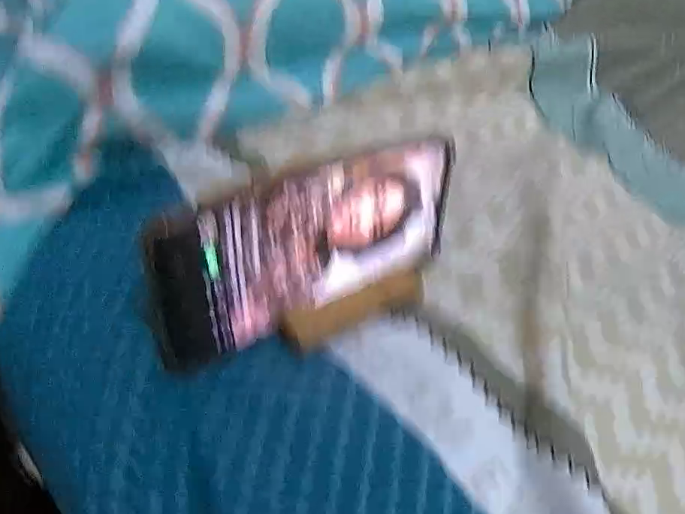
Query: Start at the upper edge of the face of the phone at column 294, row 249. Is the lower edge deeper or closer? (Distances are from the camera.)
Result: Deeper
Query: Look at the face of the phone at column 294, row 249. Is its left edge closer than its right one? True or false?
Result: True
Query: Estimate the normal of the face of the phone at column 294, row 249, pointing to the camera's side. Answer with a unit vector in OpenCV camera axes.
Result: [0.58, 0.38, -0.72]
